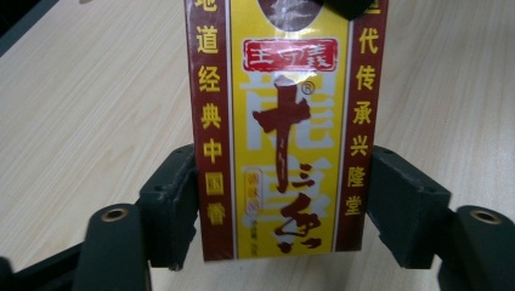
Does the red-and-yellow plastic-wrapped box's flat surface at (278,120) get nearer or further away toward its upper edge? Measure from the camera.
nearer
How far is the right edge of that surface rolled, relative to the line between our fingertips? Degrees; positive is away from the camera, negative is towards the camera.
3
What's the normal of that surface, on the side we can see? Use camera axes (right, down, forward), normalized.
[0.05, 0.26, -0.96]
